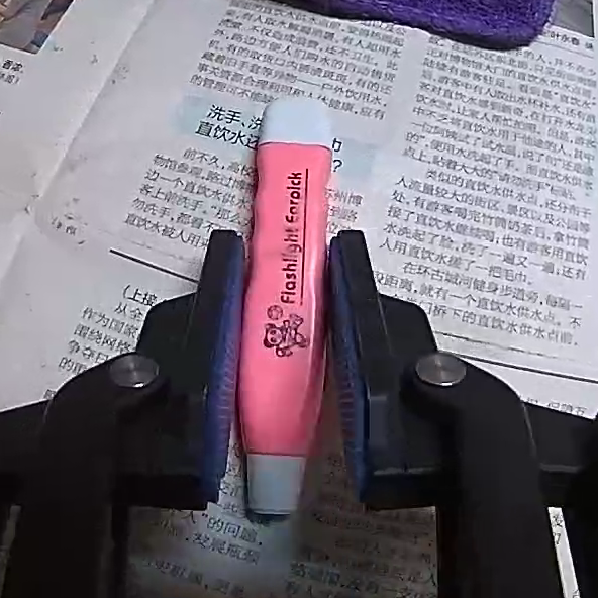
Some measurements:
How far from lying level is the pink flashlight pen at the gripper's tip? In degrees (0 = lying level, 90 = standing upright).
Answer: 2°.
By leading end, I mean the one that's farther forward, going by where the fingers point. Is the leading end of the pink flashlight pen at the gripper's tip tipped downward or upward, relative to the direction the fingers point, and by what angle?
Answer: 42° up.
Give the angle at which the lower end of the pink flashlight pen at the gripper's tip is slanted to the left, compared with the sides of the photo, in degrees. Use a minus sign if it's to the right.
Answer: 3
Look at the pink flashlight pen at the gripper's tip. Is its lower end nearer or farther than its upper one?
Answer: Nearer.
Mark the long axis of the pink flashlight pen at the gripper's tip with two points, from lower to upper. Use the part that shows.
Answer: x=271, y=518 and x=295, y=100
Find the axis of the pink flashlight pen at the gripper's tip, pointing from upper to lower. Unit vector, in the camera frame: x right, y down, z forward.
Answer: (-0.04, 0.97, -0.25)
